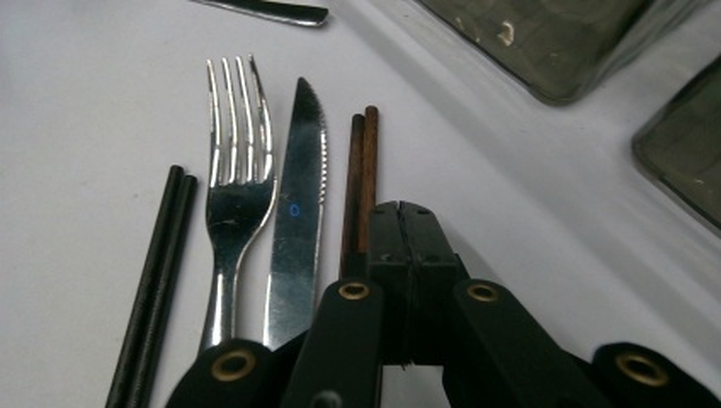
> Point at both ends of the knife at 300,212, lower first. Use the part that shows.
285,349 and 315,79
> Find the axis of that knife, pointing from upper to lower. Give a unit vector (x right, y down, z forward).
x=-0.03, y=0.91, z=-0.42
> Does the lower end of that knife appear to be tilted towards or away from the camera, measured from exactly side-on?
towards
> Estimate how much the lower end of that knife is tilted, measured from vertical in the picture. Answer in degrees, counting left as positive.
6
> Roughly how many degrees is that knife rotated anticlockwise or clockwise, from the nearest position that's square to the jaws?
clockwise by 2°
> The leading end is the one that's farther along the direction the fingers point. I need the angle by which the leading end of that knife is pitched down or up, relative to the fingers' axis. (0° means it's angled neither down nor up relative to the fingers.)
up by 47°
